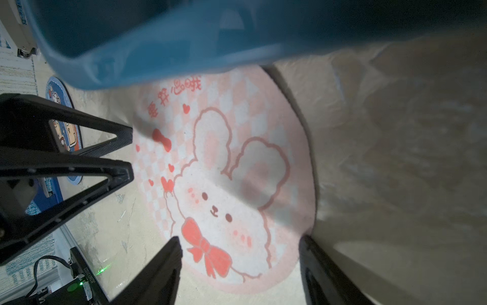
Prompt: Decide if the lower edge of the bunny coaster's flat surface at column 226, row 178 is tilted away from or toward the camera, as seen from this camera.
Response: away

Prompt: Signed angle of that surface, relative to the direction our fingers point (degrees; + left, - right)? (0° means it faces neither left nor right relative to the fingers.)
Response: 32

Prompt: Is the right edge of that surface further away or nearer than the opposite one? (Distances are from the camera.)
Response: nearer

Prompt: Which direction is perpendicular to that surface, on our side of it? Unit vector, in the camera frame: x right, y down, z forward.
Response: x=-0.51, y=0.21, z=-0.84

